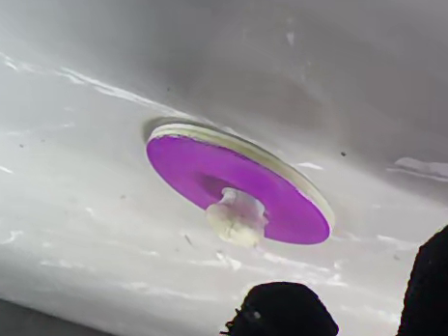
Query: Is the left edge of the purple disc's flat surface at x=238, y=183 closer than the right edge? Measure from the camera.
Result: No.
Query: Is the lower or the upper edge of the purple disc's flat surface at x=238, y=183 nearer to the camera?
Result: The upper edge.
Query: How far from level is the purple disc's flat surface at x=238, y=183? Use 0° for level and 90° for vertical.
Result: 1 degree.
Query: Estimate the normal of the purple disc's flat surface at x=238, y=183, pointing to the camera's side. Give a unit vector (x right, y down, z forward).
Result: (-0.44, 0.79, -0.42)
